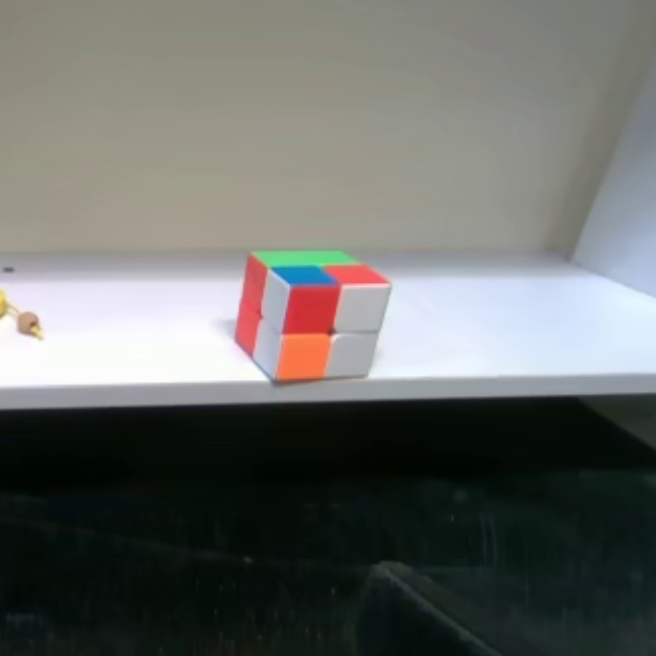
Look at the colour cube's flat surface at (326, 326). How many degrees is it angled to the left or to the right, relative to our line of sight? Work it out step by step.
Normal (right, down, forward): x=0.45, y=0.40, z=-0.80
Result: 29 deg to the right
